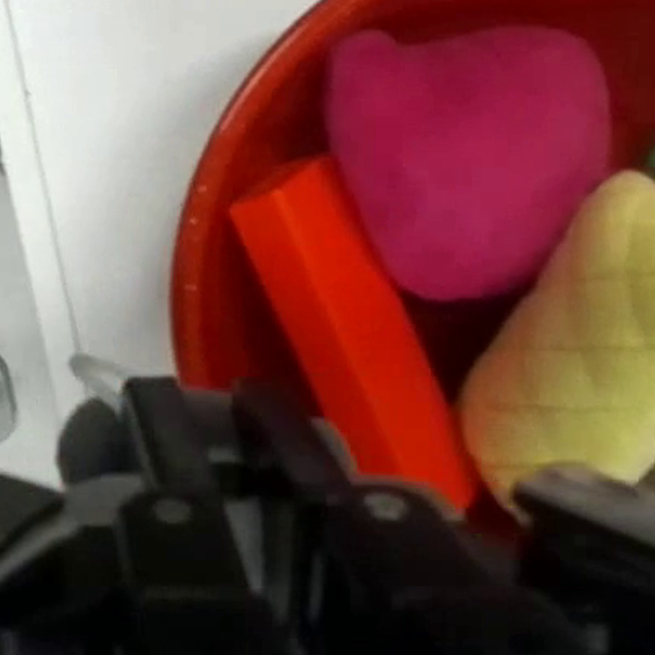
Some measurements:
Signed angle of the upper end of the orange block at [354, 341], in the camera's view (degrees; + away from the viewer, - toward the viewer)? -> -16
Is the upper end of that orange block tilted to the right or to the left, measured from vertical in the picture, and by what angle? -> left by 28°
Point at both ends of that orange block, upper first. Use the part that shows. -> [265, 175] and [448, 514]
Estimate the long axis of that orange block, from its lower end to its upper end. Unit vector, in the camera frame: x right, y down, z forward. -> (-0.45, -0.86, -0.25)
